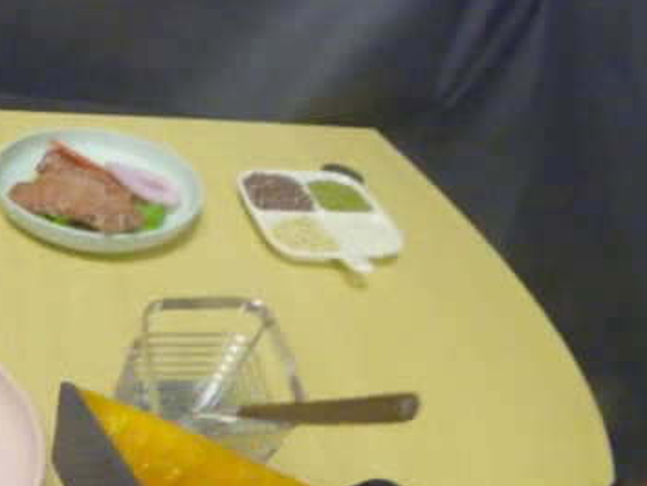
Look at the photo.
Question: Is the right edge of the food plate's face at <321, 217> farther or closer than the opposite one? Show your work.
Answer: Normal (right, down, forward): [0.30, -0.78, -0.54]
Result: Farther.

